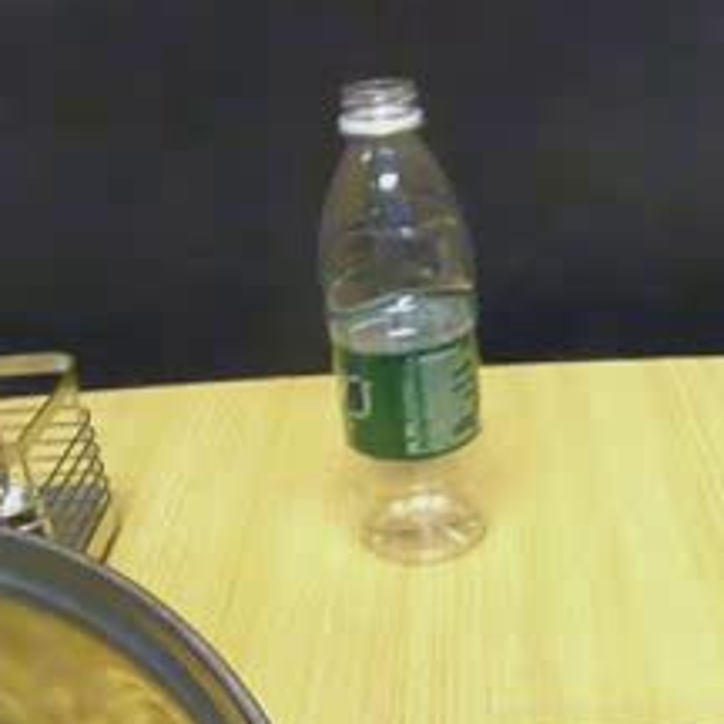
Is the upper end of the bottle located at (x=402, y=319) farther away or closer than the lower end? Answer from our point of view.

Closer.

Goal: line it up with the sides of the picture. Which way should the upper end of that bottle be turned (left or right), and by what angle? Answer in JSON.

{"turn": "right", "degrees": 5}

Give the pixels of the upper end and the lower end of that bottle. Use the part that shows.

(x=383, y=78) and (x=422, y=561)

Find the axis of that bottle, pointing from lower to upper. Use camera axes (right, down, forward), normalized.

[-0.08, -0.95, -0.30]

